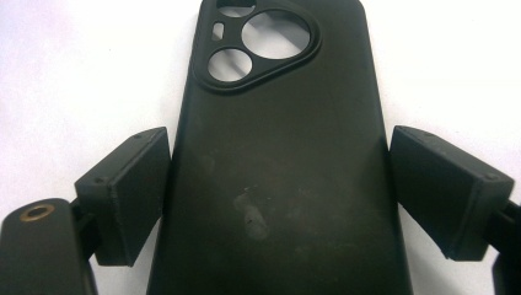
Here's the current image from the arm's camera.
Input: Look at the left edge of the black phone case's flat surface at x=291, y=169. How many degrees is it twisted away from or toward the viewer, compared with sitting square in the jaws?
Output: 0 degrees
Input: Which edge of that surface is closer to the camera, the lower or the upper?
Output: Lower
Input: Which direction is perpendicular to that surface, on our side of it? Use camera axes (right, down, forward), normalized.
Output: x=0.01, y=-0.43, z=-0.90
